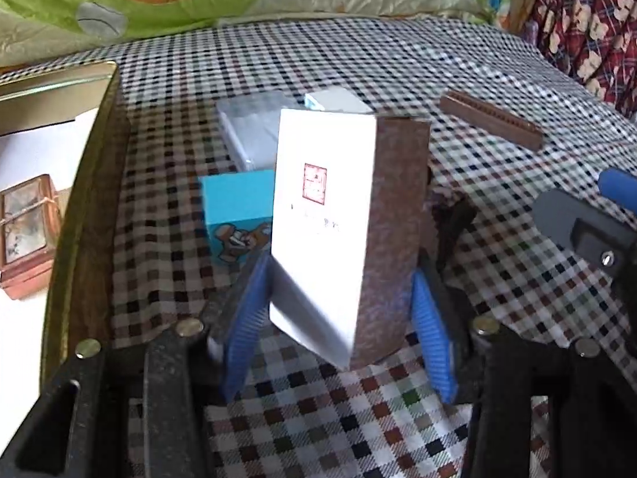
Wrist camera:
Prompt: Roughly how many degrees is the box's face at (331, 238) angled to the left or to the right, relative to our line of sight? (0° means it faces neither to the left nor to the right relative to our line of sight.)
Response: left by 42°

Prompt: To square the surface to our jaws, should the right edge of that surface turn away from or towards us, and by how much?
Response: turn it away from us by 41°

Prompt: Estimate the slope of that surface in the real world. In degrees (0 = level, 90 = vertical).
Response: 68°

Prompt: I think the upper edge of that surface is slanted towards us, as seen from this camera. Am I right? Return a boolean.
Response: true

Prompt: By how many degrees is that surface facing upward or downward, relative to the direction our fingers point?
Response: up by 11°

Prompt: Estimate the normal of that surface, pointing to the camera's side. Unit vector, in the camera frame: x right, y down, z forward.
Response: x=-0.69, y=0.19, z=-0.70

